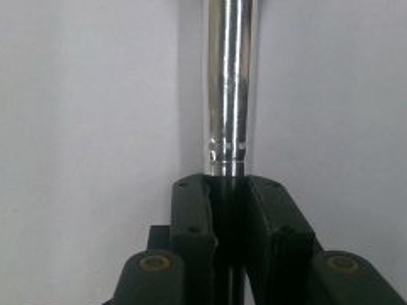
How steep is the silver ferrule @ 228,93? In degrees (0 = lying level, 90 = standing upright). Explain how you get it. Ends: upper 233,0; lower 224,175
Axis, lower to upper (right, down, forward): x=0.04, y=-1.00, z=-0.02
Up: x=0.03, y=0.00, z=-1.00
Result: 1 degree
